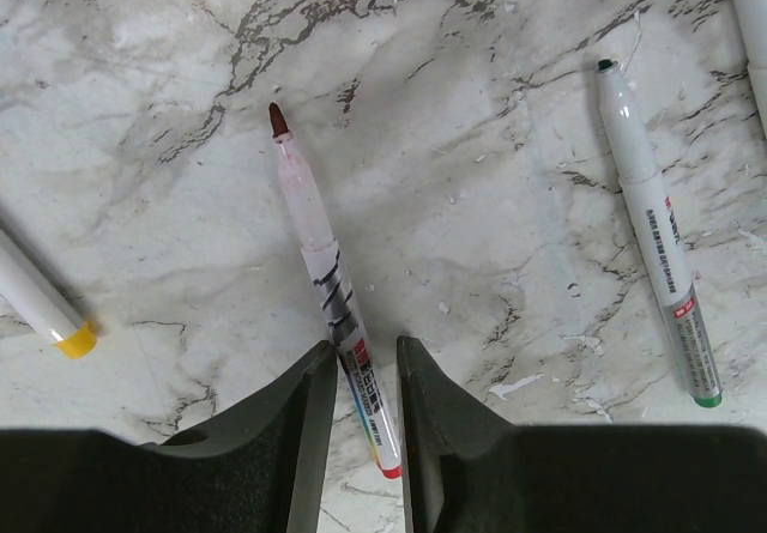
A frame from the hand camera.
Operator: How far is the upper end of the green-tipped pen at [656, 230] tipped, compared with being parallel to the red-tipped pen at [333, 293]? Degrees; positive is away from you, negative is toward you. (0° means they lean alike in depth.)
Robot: -10
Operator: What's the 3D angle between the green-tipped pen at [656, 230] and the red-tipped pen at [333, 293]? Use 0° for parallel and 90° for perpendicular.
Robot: 18 degrees
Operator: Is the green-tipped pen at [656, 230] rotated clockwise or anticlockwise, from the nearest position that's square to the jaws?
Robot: Anticlockwise
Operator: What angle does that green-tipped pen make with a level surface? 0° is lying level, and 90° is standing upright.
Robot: 2 degrees
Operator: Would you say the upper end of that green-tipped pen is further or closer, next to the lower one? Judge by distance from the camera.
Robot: Closer
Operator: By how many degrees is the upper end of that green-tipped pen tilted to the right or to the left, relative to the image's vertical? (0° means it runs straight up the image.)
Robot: Left by 17 degrees
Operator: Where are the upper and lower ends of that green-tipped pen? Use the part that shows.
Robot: [602, 59] and [711, 407]
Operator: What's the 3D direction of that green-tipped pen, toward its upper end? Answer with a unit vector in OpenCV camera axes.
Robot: (-0.52, -0.74, -0.43)
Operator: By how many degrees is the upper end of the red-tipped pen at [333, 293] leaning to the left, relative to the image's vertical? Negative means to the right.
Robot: 19
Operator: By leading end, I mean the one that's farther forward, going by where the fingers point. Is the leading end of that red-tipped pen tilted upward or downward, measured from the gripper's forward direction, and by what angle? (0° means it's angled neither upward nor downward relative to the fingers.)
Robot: Up by 70 degrees
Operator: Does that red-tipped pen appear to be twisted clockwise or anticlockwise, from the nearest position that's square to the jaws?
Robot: Anticlockwise
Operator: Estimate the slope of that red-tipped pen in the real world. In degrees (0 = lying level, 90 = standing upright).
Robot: 4 degrees
